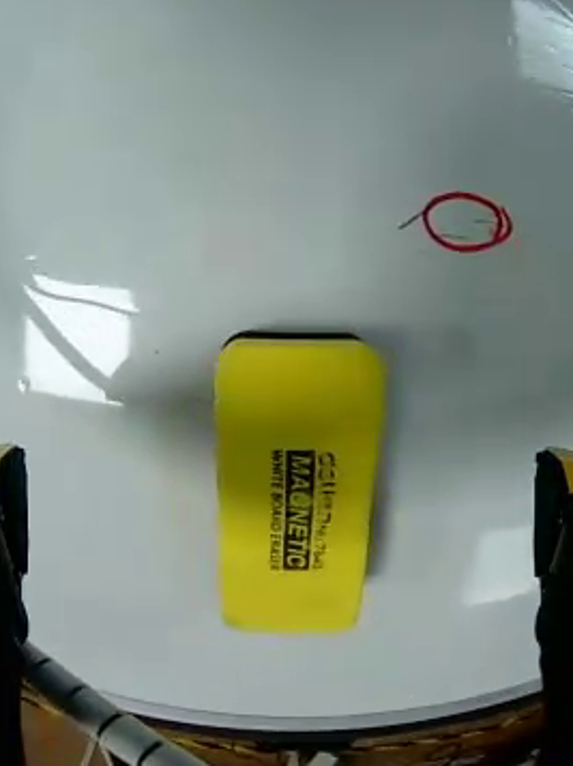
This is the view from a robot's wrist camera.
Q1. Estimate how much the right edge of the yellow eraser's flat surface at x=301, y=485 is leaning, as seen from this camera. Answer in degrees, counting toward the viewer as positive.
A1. -4

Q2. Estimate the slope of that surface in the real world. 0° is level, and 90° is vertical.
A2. 0°.

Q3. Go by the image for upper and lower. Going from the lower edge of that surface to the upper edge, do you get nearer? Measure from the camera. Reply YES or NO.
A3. YES

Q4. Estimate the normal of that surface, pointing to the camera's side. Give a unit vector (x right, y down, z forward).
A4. [0.03, 0.23, -0.97]

